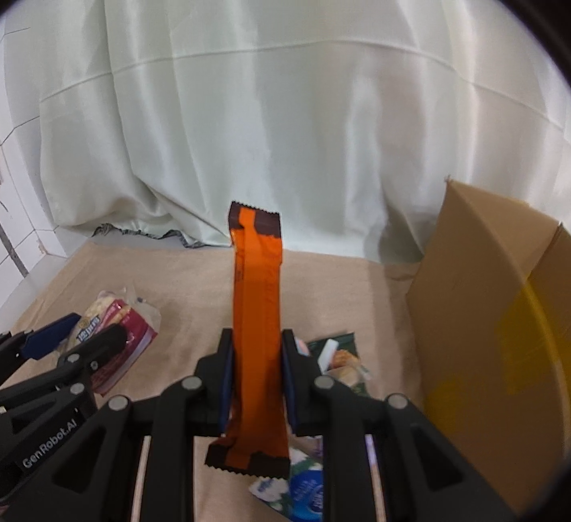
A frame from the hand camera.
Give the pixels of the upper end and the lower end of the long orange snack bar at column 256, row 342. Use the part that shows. column 257, row 202 and column 256, row 479
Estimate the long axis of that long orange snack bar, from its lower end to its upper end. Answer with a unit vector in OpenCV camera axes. x=-0.06, y=-0.82, z=0.56
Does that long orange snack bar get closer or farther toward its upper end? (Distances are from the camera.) Farther
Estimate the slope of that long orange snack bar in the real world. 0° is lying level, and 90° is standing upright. 16 degrees
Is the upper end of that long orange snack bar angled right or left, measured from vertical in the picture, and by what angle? 0 degrees
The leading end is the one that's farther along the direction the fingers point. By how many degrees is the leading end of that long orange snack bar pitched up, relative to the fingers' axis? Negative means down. 43
